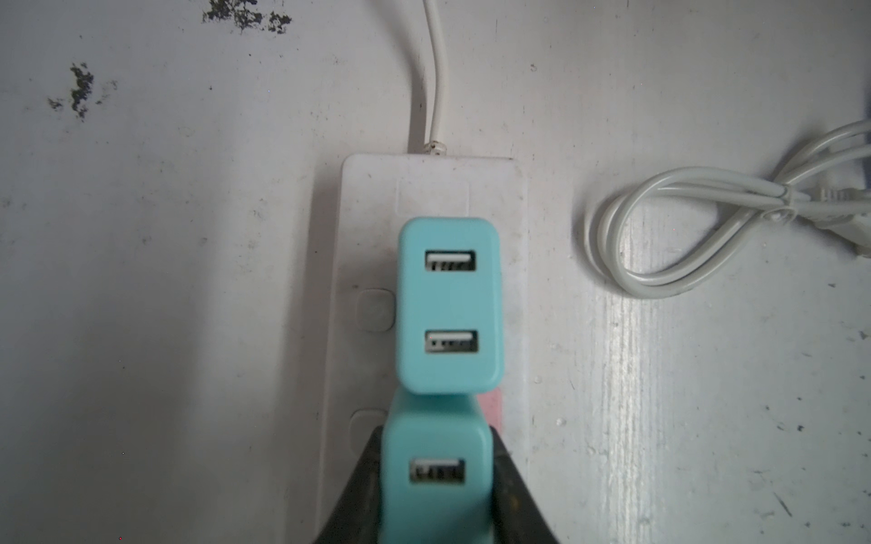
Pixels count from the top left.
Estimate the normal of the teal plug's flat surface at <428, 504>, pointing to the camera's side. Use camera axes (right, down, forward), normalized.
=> x=0.01, y=-0.05, z=-1.00
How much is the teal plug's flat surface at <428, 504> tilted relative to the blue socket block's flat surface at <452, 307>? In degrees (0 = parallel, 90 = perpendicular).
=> 5°
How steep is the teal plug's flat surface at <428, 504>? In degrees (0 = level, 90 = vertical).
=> 3°
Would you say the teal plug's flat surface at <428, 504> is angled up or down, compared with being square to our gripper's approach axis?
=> Up
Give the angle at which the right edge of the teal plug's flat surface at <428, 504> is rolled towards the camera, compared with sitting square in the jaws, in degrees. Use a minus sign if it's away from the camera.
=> 0
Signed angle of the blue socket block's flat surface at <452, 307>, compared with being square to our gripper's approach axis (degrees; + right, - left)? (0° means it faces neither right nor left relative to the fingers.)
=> 0
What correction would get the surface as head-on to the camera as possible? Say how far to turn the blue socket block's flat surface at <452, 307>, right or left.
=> Turn it left by 4°
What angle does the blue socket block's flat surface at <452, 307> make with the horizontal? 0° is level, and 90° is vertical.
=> 2°
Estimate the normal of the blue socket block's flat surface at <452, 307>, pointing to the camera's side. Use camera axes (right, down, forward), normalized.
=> x=0.02, y=-0.14, z=-0.99
